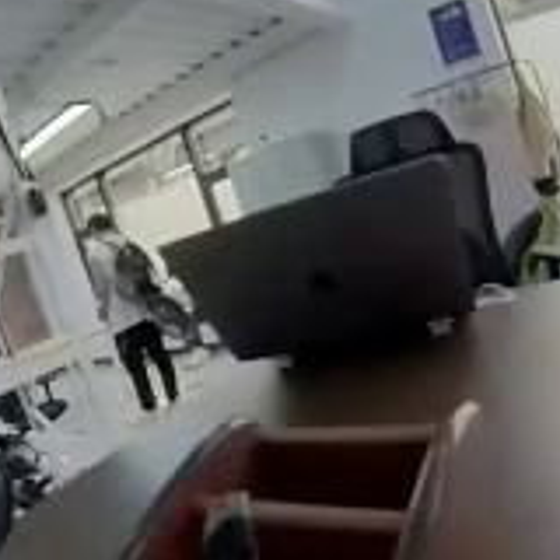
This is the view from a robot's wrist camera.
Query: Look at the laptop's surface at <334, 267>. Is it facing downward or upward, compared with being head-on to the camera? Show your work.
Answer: Normal (right, down, forward): x=-0.07, y=0.69, z=-0.72
Result: down
